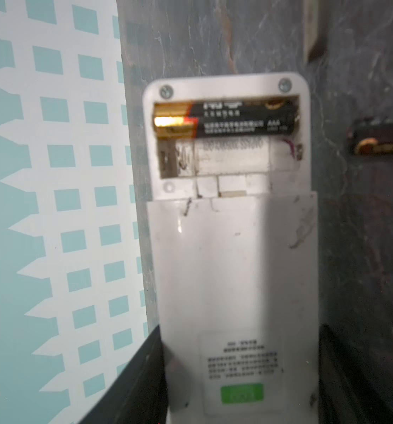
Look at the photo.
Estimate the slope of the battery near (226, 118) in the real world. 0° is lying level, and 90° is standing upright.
56°

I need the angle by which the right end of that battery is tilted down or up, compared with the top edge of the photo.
up by 4°

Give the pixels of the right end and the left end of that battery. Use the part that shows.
(299, 113) and (152, 123)

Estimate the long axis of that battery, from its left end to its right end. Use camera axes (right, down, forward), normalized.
(0.98, -0.07, -0.17)

